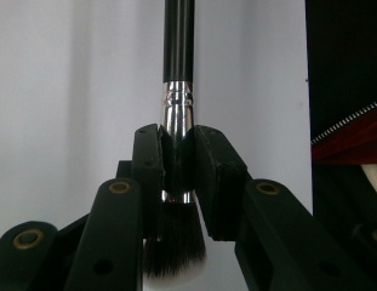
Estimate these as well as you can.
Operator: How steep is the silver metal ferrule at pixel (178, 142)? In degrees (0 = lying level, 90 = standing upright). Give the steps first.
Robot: Ends: upper (177, 81); lower (179, 202)
Axis, lower to upper (right, down, forward): [-0.01, -1.00, -0.07]
Up: [0.24, -0.04, -0.97]
Result: 6 deg.
